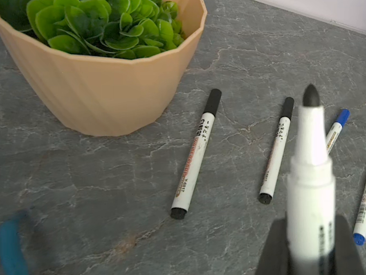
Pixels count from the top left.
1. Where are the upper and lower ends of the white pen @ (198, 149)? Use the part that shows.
(217, 88) and (176, 219)
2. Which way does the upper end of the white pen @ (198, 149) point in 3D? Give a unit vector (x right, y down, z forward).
[0.28, -0.82, 0.50]
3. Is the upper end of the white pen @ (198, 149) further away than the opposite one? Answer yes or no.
yes
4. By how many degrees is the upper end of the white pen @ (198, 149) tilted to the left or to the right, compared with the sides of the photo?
to the right by 17 degrees
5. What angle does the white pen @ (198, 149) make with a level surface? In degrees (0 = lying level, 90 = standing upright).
1 degree
